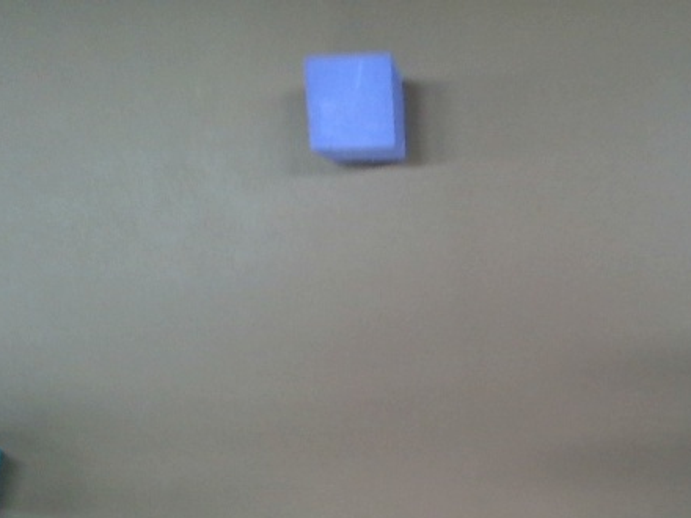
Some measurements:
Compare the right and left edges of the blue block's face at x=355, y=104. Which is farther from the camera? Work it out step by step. Normal (right, down, forward): x=-0.19, y=0.03, z=-0.98
Result: left
